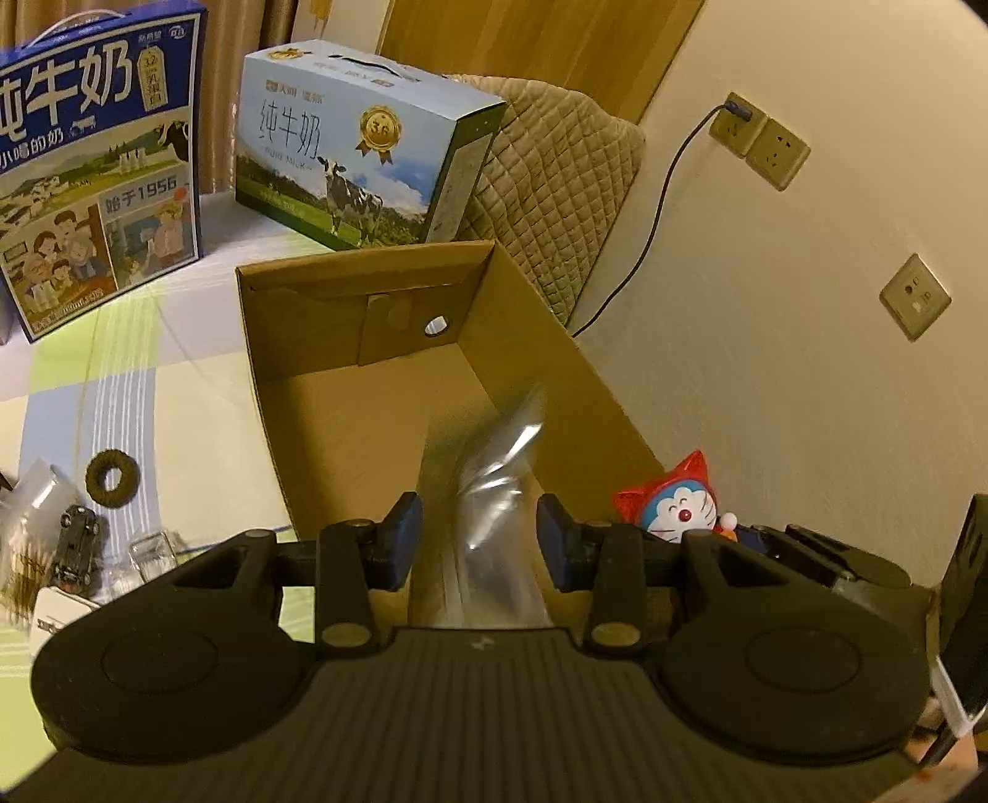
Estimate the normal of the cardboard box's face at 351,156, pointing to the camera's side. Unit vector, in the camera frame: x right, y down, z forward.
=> [-0.36, 0.65, -0.67]
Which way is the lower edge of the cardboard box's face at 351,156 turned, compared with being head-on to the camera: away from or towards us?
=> Away
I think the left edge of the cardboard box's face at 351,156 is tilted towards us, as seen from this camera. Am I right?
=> No
